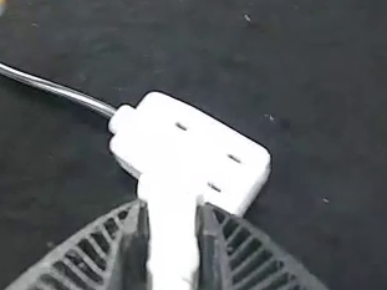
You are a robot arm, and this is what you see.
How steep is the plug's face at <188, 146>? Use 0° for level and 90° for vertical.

5°.

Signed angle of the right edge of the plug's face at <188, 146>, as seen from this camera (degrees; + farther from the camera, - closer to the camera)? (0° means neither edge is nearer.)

-6

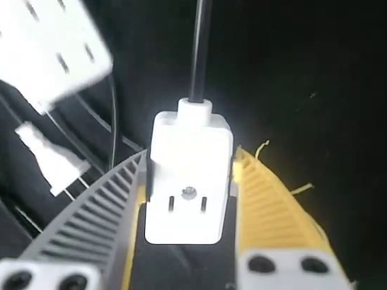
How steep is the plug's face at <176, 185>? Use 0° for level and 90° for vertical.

7°.

